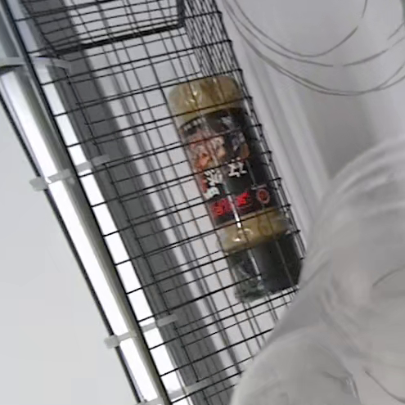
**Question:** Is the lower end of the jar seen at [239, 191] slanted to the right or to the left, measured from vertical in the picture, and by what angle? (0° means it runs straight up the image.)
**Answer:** 22° to the right

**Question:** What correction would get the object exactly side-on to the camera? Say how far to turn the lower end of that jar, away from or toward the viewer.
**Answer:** Turn it 4° away from the viewer

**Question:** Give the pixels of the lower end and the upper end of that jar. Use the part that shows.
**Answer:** [279, 293] and [194, 79]

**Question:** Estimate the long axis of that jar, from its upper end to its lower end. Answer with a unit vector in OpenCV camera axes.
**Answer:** [0.36, 0.93, -0.08]

